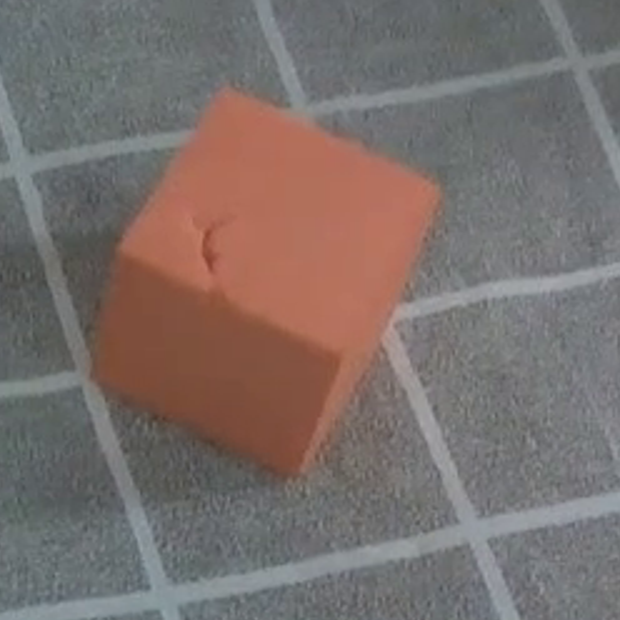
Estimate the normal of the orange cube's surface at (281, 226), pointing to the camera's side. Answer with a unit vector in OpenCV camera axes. (0.18, -0.53, -0.83)
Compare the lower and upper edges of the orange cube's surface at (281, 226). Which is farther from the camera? Upper.
